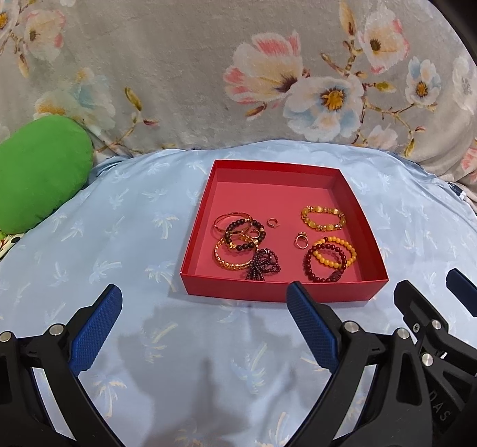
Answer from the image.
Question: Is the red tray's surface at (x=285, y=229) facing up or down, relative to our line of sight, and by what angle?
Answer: Up by 44 degrees

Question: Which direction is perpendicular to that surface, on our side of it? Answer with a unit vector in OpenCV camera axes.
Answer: x=0.01, y=-0.71, z=-0.70

